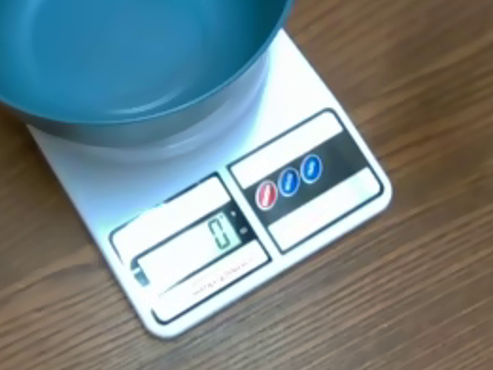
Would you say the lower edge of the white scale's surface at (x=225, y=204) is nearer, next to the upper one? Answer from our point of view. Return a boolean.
True
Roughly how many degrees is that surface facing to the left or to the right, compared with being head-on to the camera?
7 degrees right.
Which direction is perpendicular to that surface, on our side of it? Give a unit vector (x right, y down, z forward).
x=0.16, y=-0.26, z=-0.95
